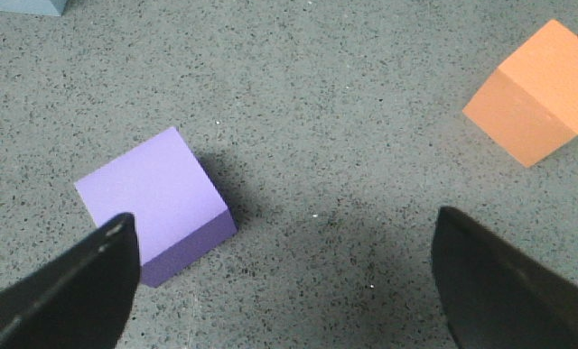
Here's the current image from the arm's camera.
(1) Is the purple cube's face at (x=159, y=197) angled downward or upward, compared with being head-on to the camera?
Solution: up
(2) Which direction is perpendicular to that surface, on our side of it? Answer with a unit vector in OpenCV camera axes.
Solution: x=0.04, y=-0.30, z=-0.95
